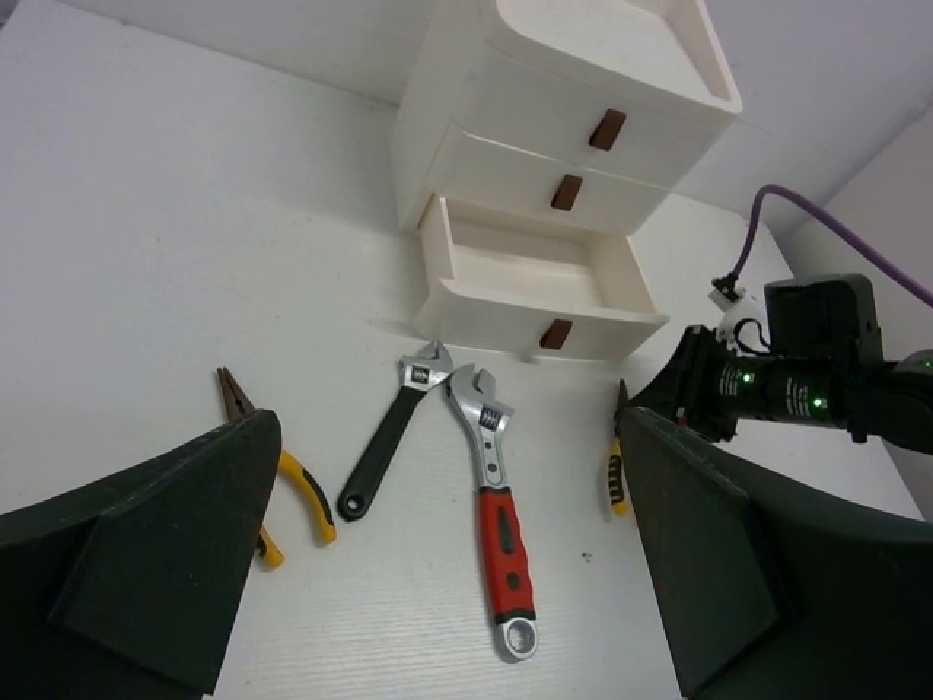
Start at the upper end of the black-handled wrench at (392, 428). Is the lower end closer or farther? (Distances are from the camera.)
Closer

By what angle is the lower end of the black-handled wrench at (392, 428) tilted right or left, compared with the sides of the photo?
27 degrees left

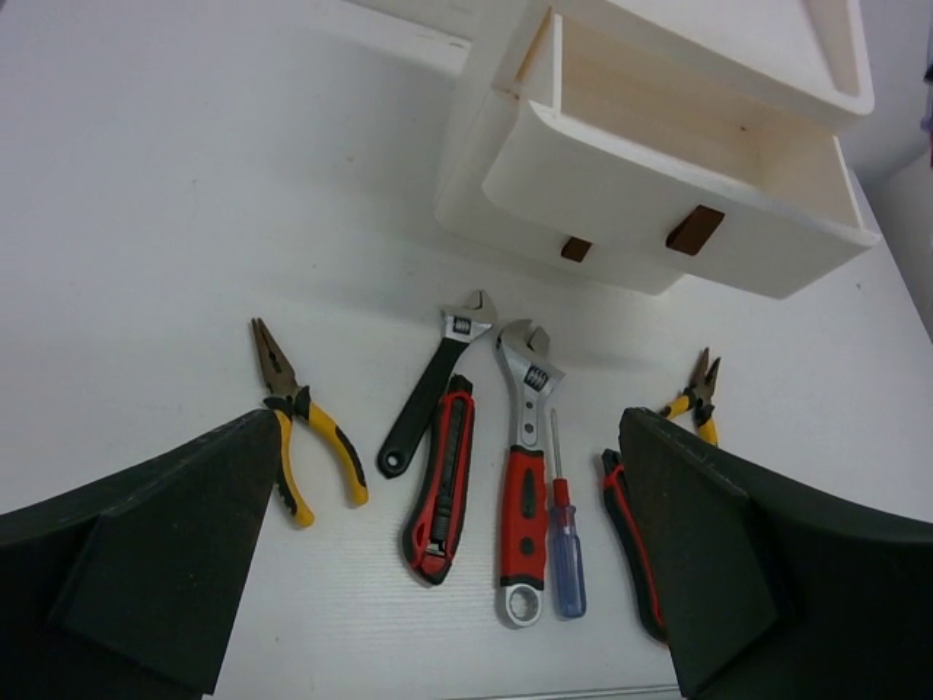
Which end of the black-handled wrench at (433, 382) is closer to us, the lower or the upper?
Lower

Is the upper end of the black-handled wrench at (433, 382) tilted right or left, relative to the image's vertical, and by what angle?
29 degrees right

